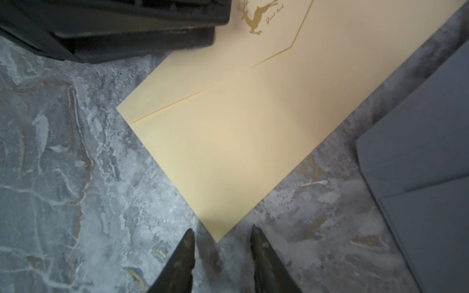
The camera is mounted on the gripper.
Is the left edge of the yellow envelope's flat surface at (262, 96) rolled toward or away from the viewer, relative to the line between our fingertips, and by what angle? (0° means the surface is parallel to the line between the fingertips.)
7° away from the viewer
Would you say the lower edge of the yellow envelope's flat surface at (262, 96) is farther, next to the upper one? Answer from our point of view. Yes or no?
no
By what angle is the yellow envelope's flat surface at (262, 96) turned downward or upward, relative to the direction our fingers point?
31° upward
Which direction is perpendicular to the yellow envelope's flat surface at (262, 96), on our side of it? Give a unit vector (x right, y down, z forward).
x=-0.08, y=-0.08, z=-0.99
